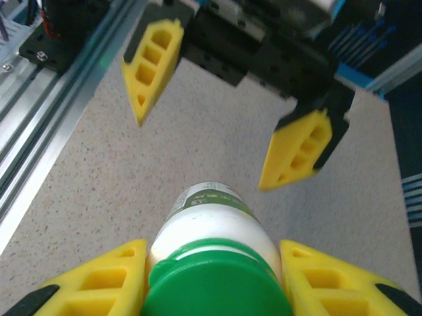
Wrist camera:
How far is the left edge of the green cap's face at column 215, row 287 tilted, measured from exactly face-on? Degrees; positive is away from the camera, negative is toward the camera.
-2

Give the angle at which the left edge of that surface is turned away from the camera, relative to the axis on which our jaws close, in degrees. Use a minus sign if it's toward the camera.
-2

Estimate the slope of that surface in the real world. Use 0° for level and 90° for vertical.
29 degrees

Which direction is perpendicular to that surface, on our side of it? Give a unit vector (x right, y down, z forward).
[0.02, -0.06, -1.00]

